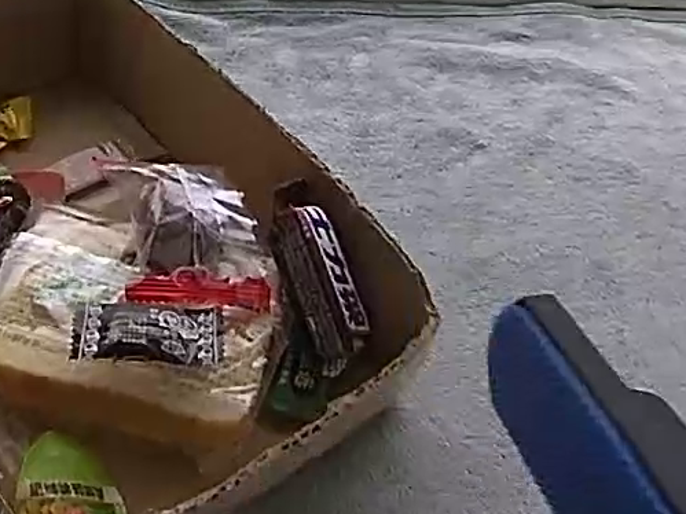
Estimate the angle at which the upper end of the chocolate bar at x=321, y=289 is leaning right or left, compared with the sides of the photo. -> 17 degrees left.
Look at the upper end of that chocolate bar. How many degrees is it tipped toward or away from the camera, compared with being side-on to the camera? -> 3 degrees toward.
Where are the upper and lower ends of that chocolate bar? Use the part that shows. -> x=294, y=203 and x=347, y=375
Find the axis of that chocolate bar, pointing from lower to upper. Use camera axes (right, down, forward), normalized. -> [-0.31, -0.95, -0.02]
